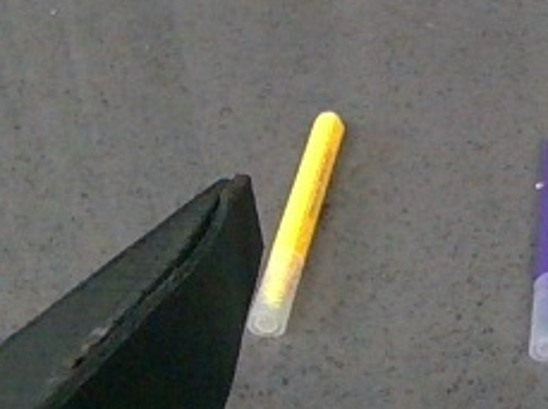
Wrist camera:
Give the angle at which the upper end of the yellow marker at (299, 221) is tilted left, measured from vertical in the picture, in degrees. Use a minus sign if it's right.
-18

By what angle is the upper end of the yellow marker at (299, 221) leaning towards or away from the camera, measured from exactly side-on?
42 degrees away from the camera

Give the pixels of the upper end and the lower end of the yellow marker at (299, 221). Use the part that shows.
(333, 113) and (262, 335)

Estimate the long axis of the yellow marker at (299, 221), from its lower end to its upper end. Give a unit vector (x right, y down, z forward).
[0.24, -0.71, 0.66]

